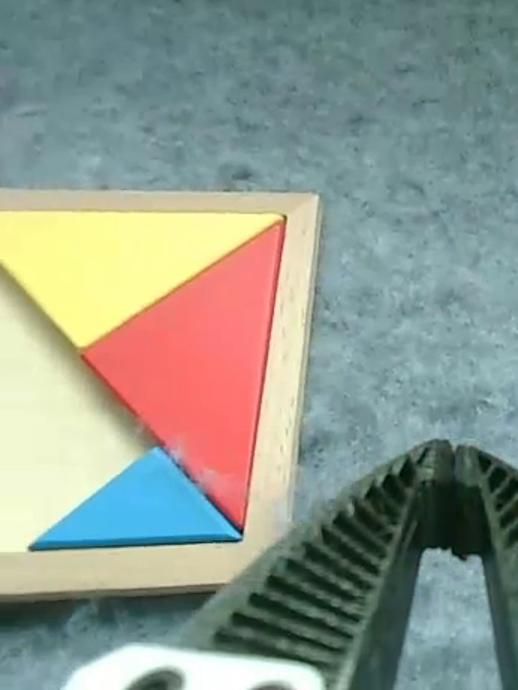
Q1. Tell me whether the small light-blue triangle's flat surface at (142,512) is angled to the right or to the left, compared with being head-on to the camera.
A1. To the left

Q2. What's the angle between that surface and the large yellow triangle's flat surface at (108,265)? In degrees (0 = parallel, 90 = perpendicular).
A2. 1 deg

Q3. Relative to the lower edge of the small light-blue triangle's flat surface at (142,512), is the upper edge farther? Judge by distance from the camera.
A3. Yes

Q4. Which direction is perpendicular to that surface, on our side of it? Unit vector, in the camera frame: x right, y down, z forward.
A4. [-0.20, -0.50, -0.84]

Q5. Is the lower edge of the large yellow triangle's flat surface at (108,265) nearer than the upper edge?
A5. Yes

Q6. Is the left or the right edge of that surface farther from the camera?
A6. The left edge

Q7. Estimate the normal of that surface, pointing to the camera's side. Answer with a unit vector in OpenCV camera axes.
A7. [-0.20, -0.52, -0.83]

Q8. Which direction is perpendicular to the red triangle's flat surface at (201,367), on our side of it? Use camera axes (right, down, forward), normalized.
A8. [-0.17, -0.51, -0.84]

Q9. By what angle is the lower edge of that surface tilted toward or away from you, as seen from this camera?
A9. Toward me by 30 deg

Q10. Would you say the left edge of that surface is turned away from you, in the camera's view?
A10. Yes

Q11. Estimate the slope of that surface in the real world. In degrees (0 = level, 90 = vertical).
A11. 2 deg

